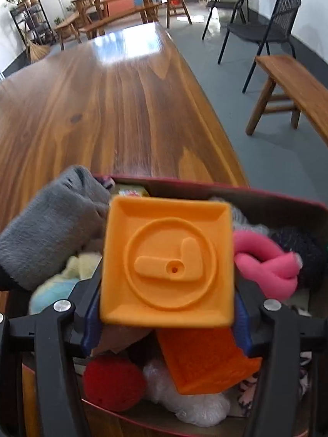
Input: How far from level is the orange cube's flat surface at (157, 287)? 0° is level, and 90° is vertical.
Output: 13 degrees
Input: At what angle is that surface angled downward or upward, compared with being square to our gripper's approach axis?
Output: 39 degrees upward
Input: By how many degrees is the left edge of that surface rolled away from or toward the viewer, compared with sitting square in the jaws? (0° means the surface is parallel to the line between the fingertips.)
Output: 1 degree toward the viewer
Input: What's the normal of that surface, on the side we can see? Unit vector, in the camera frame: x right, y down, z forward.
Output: x=0.01, y=-0.34, z=-0.94
